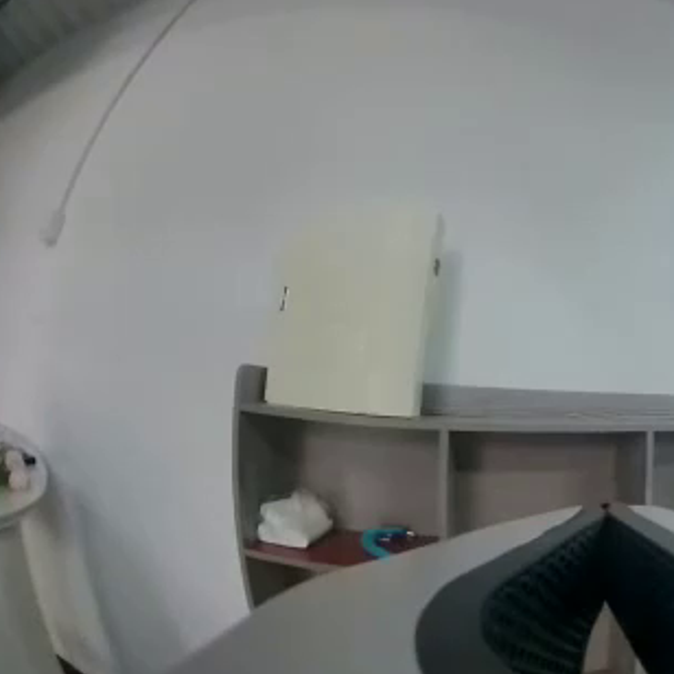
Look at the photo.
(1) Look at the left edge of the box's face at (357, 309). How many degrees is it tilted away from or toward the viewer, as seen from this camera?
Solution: 26 degrees away from the viewer
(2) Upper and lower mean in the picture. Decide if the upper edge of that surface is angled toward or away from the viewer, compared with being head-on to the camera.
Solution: away from the viewer
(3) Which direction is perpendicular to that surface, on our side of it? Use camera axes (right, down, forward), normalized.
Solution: (-0.47, -0.18, -0.86)
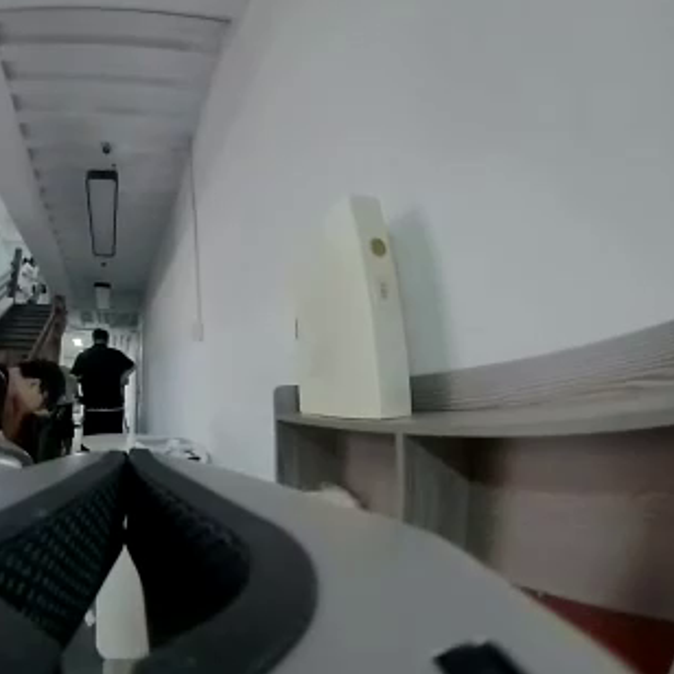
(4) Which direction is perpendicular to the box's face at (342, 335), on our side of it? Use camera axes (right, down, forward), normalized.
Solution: (-0.84, 0.02, -0.54)
